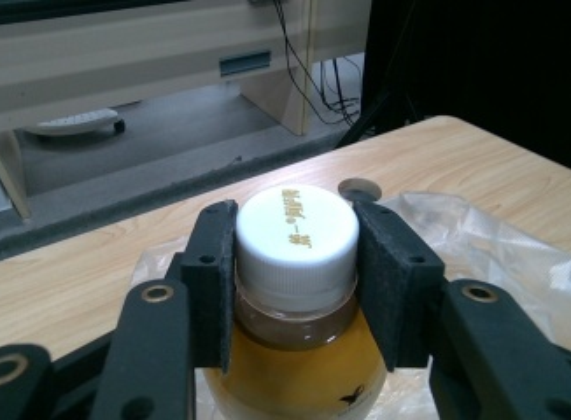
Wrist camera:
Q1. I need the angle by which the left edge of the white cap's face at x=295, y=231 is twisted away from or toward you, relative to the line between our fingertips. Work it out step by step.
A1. Normal (right, down, forward): [0.07, -0.77, -0.63]
Line between the fingertips: [1.00, 0.00, 0.08]
Result: 1 deg toward me

